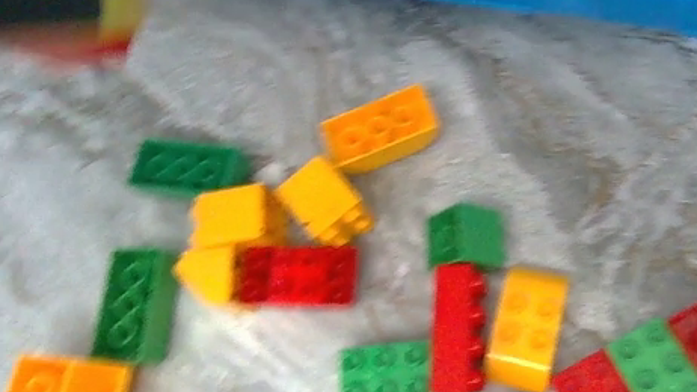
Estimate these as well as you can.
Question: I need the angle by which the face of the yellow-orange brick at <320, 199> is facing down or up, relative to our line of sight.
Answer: up by 21°

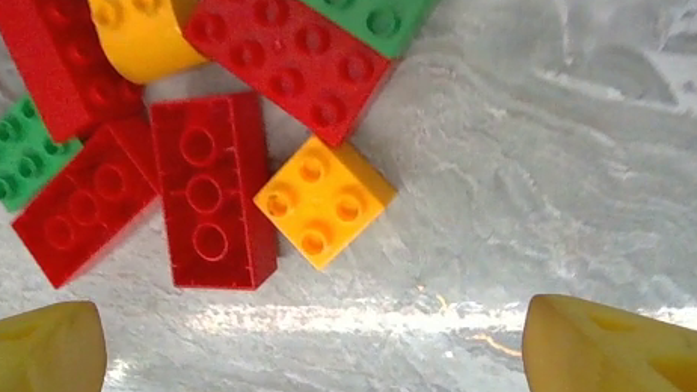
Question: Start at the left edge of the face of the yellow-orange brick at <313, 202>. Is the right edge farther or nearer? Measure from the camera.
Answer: nearer

